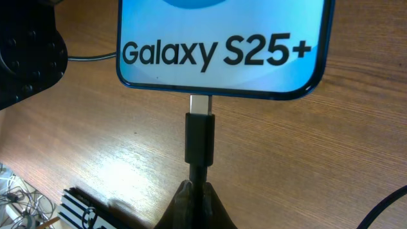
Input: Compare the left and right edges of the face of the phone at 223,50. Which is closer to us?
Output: right
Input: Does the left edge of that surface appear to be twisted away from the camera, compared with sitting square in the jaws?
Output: yes
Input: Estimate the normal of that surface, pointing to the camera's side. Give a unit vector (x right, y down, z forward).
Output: [-0.42, 0.07, -0.90]
